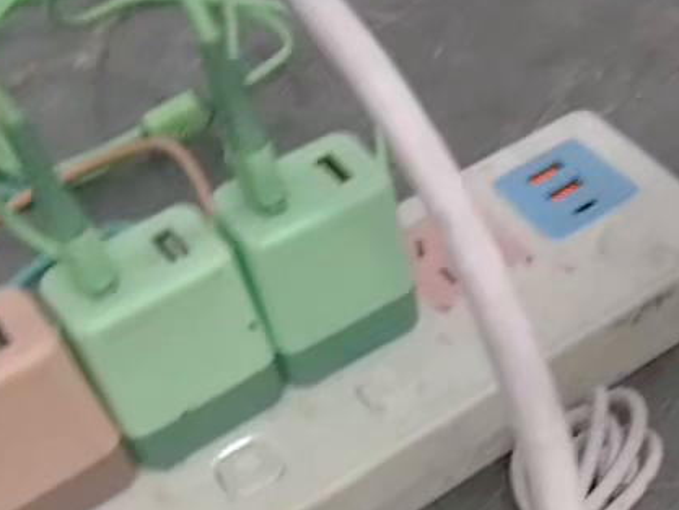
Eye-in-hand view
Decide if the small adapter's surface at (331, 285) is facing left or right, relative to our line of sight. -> Right
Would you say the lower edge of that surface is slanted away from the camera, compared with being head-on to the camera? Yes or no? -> Yes
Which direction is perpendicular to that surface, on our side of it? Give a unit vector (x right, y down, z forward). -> [0.45, 0.47, -0.76]
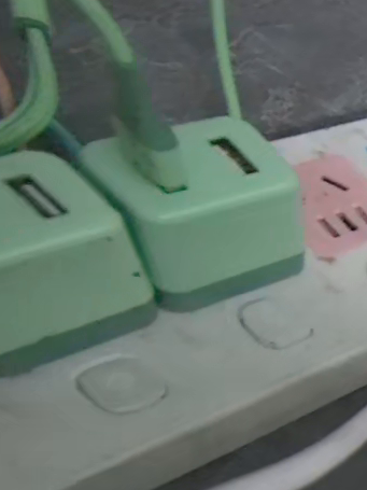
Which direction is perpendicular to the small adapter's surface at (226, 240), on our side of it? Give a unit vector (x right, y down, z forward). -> [0.49, 0.68, -0.54]
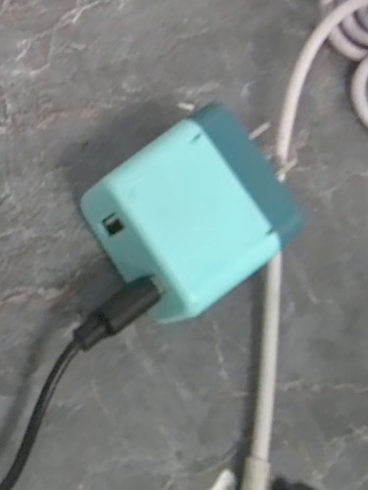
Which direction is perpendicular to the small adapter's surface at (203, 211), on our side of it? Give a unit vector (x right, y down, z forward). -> [0.44, -0.18, -0.88]
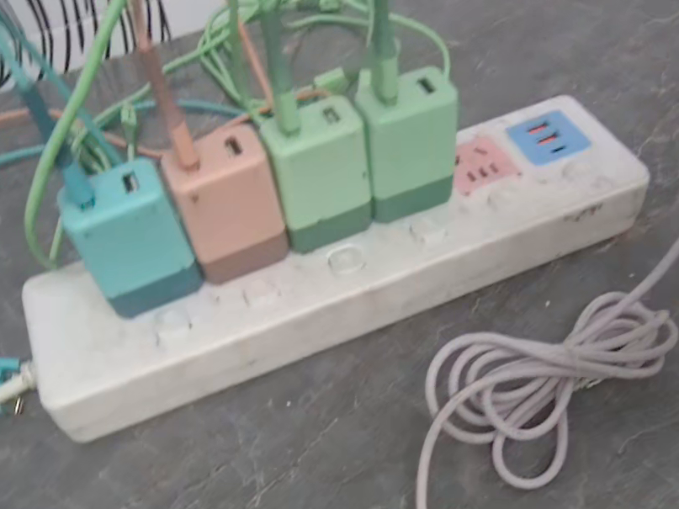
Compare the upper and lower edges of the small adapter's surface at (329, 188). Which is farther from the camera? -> Lower
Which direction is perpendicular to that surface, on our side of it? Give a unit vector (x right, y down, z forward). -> [0.36, 0.53, -0.77]
